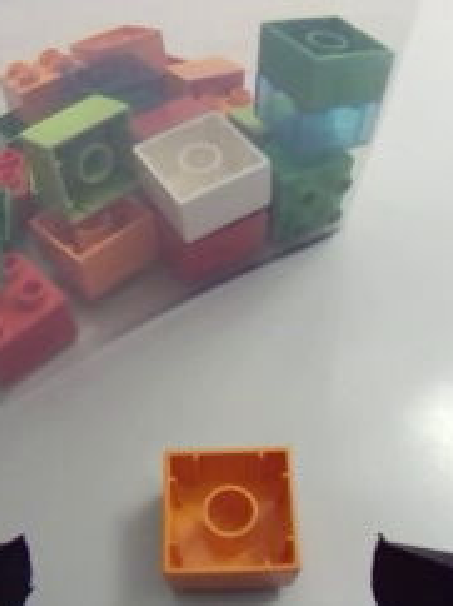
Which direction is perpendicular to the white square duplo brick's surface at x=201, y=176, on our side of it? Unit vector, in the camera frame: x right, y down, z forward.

x=0.57, y=0.67, z=-0.48

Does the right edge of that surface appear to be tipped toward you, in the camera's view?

no

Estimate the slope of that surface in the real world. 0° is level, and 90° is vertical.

86°

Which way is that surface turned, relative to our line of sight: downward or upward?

down

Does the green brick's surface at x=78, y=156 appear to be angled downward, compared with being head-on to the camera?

yes

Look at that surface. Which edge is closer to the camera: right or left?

left

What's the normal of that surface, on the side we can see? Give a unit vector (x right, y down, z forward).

x=0.56, y=0.70, z=-0.45

